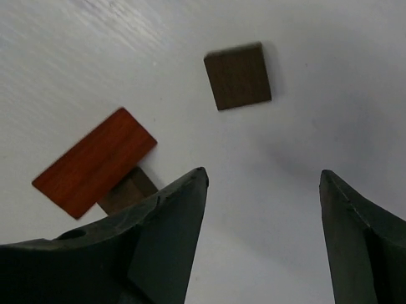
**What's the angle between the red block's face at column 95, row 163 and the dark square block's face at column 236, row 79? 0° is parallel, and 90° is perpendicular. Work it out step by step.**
Normal (right, down, forward): [0.40, -0.06, -0.91]
Other normal: [-0.16, 0.43, -0.89]
Result: 44°

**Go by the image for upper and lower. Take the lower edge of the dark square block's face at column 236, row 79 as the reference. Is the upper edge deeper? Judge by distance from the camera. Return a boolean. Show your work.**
Normal (right, down, forward): [-0.16, 0.43, -0.89]
Result: False

